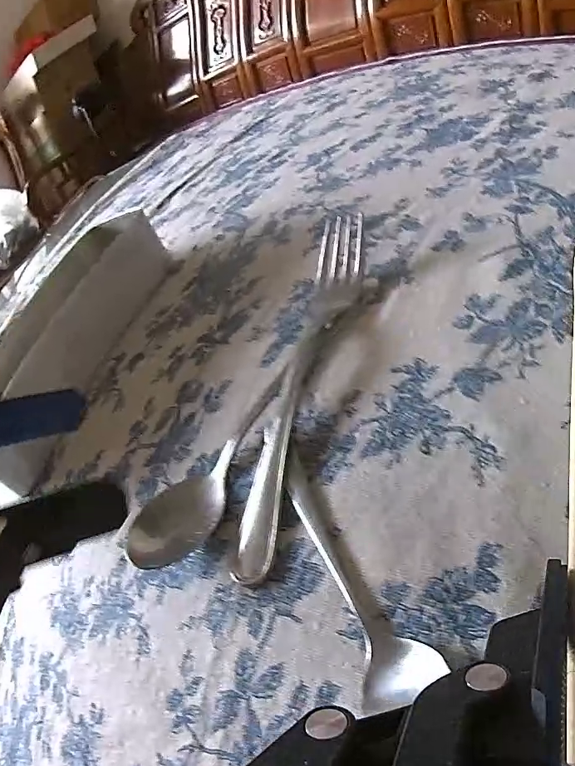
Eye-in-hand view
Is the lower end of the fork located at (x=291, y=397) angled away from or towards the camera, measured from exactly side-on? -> towards the camera
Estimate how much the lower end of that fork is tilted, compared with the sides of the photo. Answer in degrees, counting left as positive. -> 18
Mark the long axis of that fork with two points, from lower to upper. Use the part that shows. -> (x=245, y=584) and (x=365, y=217)
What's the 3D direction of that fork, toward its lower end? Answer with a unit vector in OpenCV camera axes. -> (-0.28, 0.77, -0.57)
